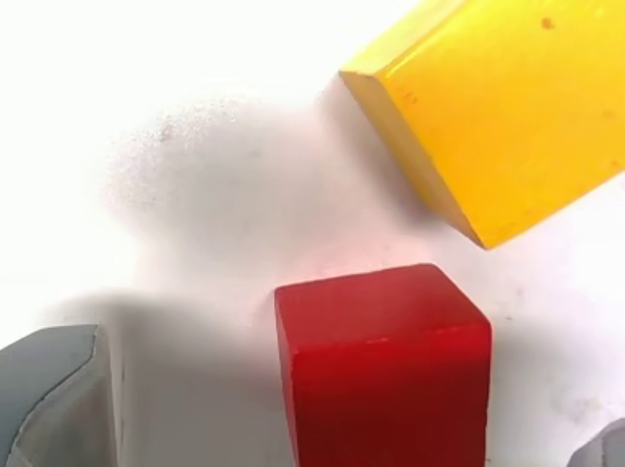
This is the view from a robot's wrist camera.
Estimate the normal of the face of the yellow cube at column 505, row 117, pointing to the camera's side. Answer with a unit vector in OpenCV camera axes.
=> (0.12, 0.25, -0.96)
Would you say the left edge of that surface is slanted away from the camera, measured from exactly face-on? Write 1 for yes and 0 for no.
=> 0
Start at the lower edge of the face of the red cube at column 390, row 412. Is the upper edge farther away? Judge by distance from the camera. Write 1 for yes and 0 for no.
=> 0
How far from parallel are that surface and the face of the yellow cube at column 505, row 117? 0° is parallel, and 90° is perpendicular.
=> 2°
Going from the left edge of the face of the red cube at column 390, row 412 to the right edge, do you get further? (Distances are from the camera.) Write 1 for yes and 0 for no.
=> 1
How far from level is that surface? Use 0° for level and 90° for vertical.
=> 1°
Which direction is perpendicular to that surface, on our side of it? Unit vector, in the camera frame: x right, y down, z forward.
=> (0.15, 0.24, -0.96)
